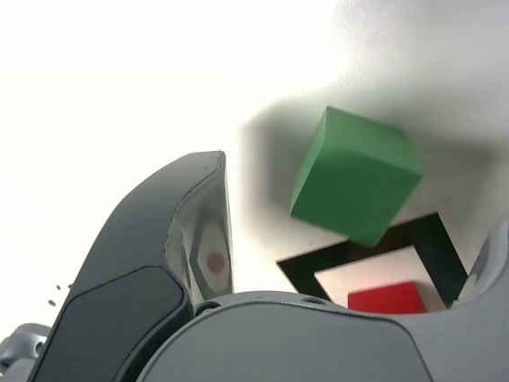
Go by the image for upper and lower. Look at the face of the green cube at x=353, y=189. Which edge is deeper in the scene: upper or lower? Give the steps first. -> Normal (right, down, forward): (-0.20, 0.52, -0.83)
Result: The lower edge.
